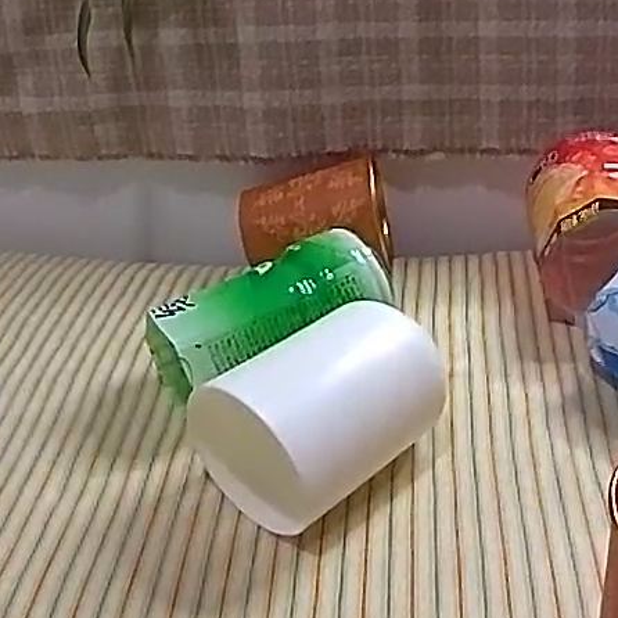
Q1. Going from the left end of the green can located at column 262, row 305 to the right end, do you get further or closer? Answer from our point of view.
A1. further

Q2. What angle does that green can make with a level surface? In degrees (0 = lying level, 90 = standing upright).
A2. 8°

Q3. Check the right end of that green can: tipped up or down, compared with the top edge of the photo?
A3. up

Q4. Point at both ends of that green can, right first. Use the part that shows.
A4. column 372, row 245 and column 152, row 362

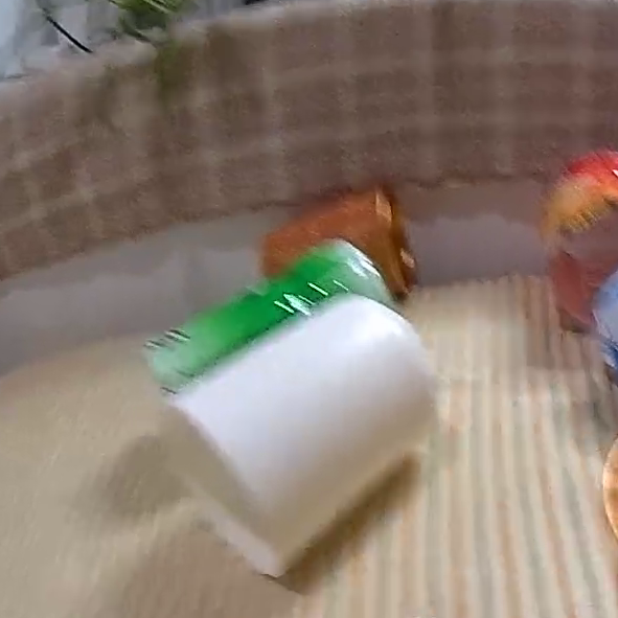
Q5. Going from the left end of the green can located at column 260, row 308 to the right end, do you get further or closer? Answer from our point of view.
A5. further

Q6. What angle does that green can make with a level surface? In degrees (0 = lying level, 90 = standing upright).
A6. 6°

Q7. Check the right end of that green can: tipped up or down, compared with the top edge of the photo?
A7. up

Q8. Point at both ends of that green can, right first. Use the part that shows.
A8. column 372, row 247 and column 153, row 377

